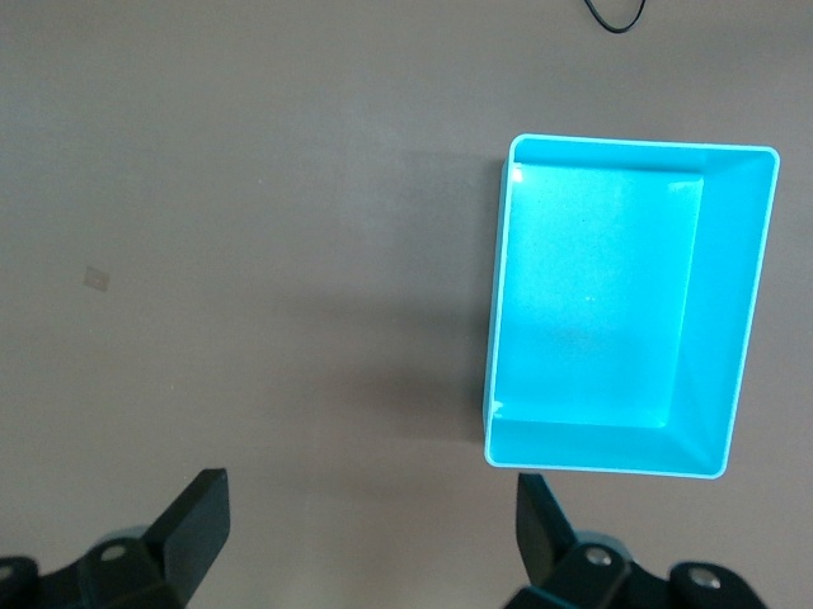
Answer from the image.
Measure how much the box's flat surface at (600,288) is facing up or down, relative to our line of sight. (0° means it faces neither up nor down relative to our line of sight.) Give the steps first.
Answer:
Normal (right, down, forward): [-0.04, 0.16, -0.99]
Result: 8 deg down
